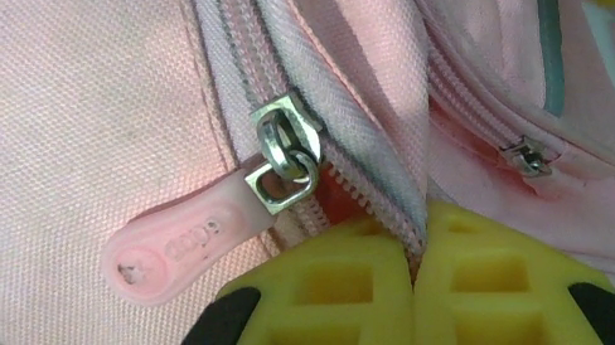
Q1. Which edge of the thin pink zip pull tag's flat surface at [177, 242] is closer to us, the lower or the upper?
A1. upper

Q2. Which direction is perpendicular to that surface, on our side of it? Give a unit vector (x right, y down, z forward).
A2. [-0.06, 0.28, -0.96]

